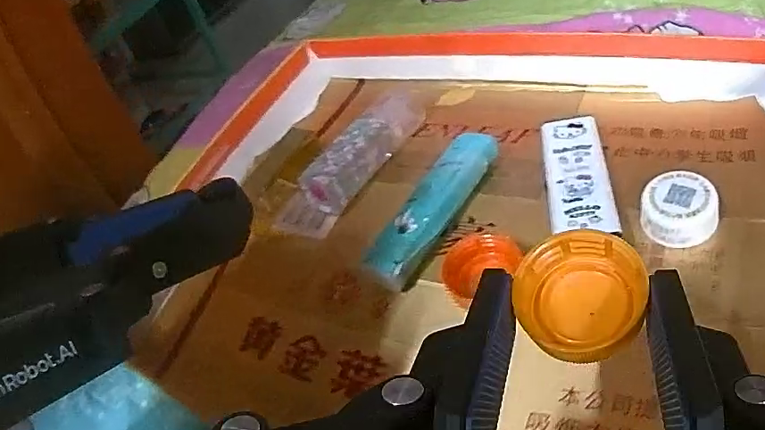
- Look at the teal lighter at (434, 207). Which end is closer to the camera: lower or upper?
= lower
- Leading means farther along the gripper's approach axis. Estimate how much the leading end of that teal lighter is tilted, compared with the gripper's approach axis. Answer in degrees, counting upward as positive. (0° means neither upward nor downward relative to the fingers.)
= 30
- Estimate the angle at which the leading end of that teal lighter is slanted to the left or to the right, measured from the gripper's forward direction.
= 25 degrees right
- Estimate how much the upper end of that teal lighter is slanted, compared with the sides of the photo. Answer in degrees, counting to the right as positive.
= 36
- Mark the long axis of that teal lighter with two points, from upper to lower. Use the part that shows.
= (489, 133) and (380, 281)
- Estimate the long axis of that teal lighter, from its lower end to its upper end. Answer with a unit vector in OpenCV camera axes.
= x=0.58, y=-0.72, z=0.39
